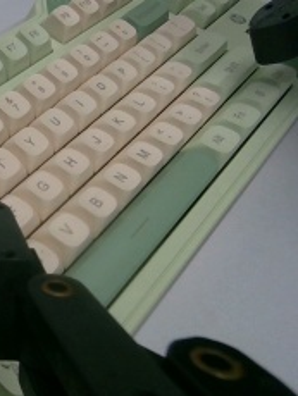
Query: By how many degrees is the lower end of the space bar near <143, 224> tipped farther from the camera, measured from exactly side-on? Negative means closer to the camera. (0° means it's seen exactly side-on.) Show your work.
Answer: Ends: lower <85, 290>; upper <208, 150>
Axis, upper to lower (right, down, forward): (-0.44, 0.55, -0.71)
Result: -44
